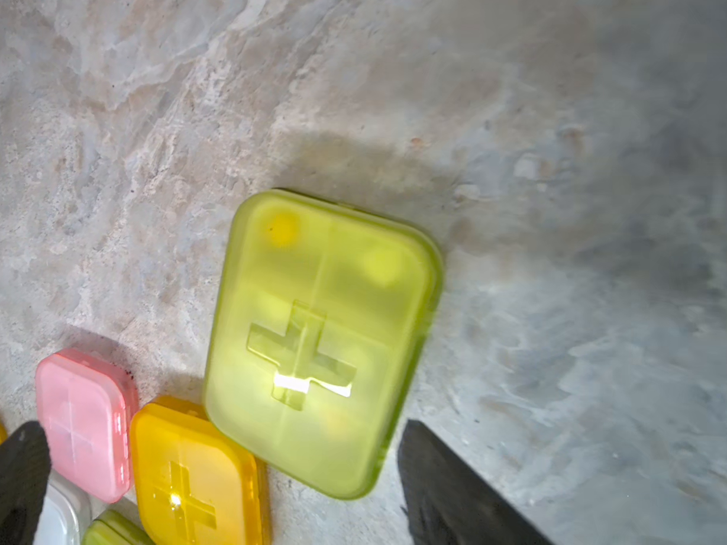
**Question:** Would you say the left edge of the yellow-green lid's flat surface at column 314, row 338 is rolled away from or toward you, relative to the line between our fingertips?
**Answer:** away from me

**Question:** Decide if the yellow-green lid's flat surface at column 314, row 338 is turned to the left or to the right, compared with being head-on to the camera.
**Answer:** to the left

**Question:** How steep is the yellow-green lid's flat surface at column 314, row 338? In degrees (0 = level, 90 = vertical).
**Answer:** 3 degrees

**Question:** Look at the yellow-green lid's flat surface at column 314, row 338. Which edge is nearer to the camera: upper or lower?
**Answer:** the upper edge

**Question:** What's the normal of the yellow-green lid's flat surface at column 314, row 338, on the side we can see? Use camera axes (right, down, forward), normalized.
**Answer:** x=-0.23, y=0.22, z=-0.95

